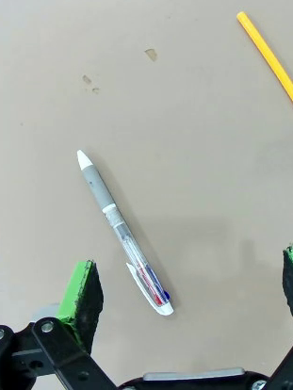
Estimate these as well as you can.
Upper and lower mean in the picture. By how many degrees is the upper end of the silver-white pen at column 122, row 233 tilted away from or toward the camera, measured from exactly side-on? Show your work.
Ends: upper column 80, row 149; lower column 167, row 316
Axis, lower to upper (right, down, forward): (-0.46, -0.88, 0.13)
Result: Away from the camera by 4°
